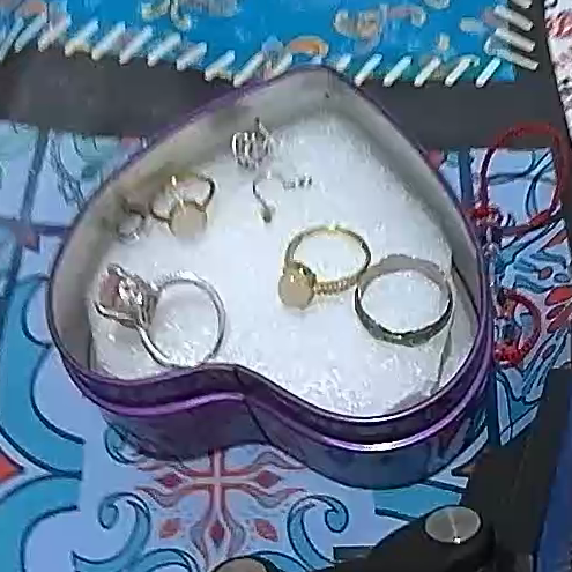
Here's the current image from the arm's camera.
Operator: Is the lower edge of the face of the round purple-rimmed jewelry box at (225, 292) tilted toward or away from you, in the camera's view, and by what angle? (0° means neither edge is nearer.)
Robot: 34° toward me
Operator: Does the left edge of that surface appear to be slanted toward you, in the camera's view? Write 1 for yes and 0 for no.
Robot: 0
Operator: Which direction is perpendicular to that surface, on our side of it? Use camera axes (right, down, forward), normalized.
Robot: (-0.16, -0.55, -0.82)
